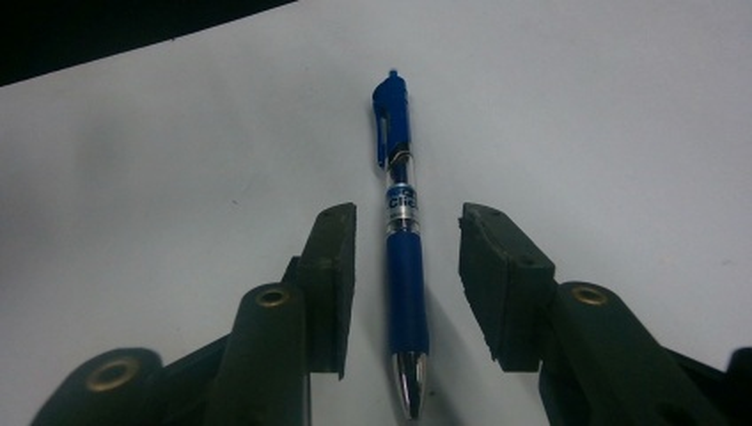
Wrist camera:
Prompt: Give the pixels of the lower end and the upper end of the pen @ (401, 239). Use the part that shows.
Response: (414, 418) and (389, 72)

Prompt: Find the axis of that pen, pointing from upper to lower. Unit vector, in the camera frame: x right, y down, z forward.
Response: x=0.02, y=0.80, z=-0.59

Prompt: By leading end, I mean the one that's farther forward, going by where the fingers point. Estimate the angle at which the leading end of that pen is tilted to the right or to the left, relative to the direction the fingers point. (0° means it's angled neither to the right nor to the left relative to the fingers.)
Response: Left by 2°

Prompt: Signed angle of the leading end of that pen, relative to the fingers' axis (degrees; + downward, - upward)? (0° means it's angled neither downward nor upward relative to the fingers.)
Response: -36

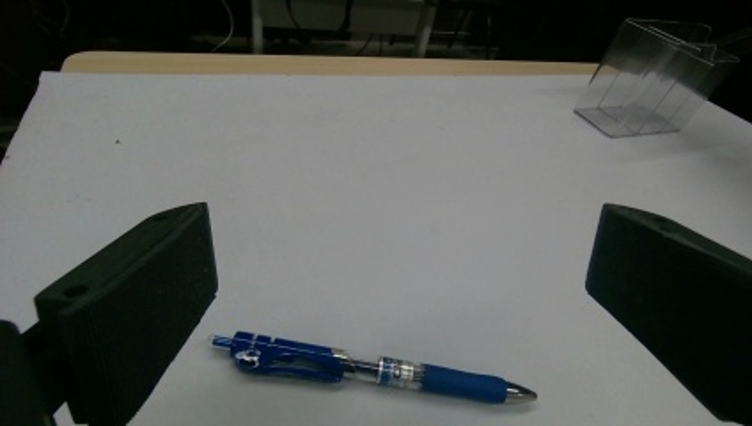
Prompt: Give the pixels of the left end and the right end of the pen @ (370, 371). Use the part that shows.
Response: (208, 347) and (536, 395)

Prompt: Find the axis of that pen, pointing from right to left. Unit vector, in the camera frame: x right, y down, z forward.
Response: x=-0.99, y=-0.16, z=-0.03

